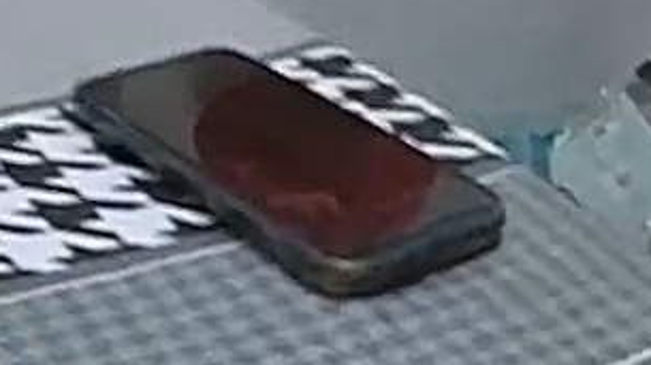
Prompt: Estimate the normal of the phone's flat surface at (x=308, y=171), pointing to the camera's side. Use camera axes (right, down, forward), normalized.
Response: (0.04, -0.89, -0.46)

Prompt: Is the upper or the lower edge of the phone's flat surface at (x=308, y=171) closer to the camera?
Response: lower

